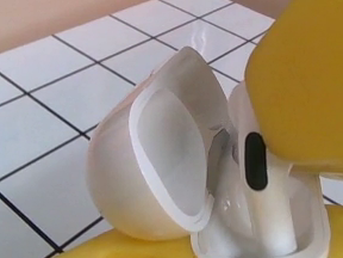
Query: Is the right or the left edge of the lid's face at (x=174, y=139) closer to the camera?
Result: Left.
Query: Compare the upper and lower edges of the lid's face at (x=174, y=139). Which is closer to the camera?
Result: Lower.
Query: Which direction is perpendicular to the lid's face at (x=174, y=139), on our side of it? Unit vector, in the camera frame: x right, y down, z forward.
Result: x=0.78, y=-0.42, z=-0.46
